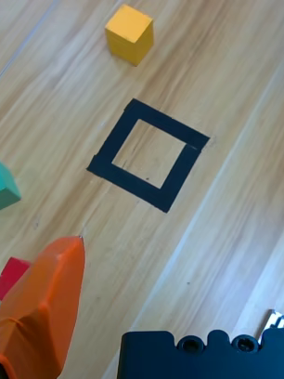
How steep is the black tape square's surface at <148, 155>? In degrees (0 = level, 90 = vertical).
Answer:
0°
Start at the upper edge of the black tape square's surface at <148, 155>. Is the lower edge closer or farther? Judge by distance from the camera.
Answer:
closer
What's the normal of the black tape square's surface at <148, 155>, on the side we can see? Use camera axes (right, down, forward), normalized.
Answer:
(-0.07, -0.31, -0.95)
